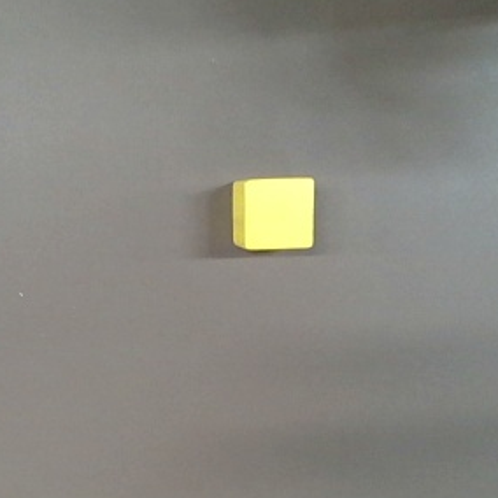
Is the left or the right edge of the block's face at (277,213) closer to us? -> The left edge.
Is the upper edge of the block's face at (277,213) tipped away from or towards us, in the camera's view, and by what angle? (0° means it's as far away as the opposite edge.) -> Towards us by 2°.
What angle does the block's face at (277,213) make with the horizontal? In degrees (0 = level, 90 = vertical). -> 1°.
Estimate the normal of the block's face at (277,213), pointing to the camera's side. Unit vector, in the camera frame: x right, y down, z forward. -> (0.23, 0.08, -0.97)
